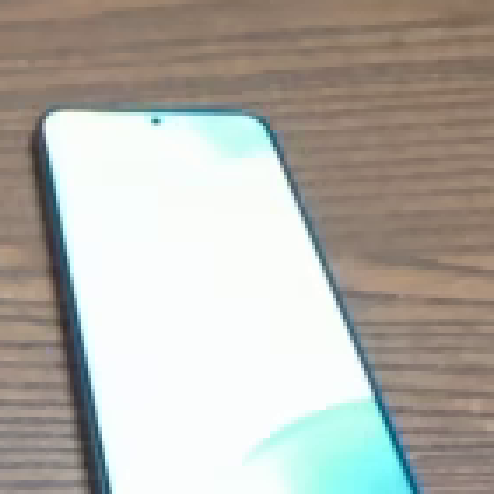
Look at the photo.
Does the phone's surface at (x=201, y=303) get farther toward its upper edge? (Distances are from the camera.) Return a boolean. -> True
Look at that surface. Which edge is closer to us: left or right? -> The left edge.
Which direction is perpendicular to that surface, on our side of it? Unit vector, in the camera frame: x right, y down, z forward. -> x=0.26, y=-0.64, z=-0.72
